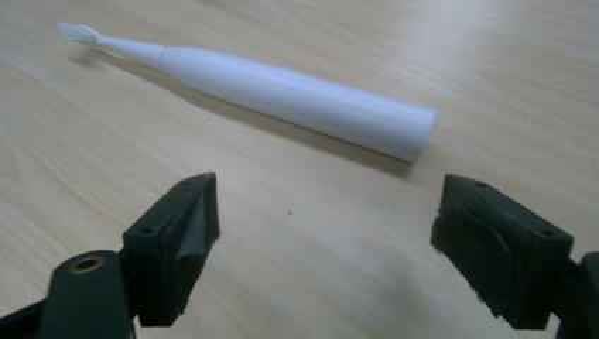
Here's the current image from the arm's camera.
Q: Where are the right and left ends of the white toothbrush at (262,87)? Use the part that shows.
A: (427,138) and (57,26)
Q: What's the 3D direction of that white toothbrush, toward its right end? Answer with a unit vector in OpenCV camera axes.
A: [0.89, 0.34, -0.29]
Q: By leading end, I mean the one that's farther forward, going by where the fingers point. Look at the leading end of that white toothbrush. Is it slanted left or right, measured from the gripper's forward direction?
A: Left.
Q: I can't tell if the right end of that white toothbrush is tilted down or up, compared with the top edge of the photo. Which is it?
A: Down.
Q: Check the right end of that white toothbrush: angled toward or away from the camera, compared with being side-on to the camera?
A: Toward the camera.
